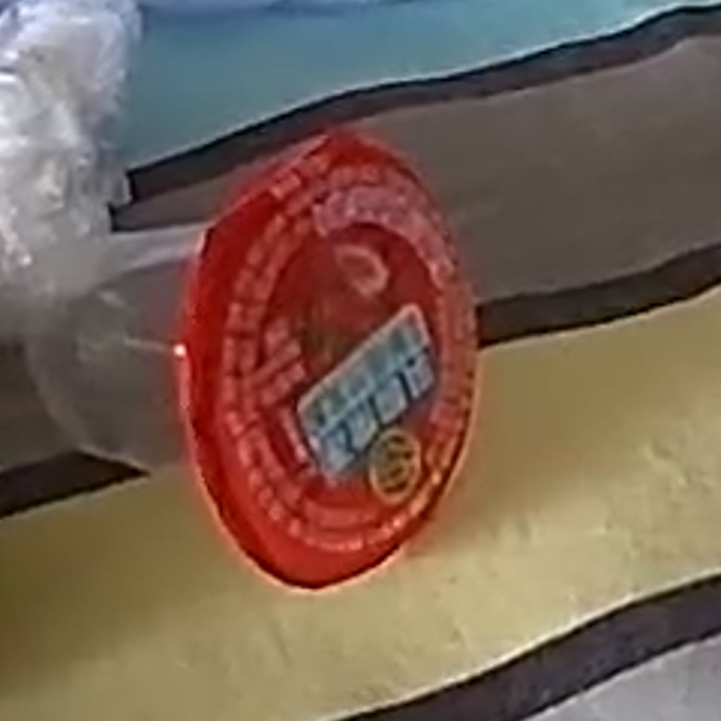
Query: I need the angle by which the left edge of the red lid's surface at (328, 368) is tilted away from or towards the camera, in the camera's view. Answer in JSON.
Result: {"direction": "towards", "degrees": 49}
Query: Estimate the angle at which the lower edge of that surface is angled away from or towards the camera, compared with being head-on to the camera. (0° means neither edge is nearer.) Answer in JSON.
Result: {"direction": "away", "degrees": 7}
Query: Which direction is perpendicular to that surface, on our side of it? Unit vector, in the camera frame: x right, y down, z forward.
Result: [0.76, 0.07, -0.64]
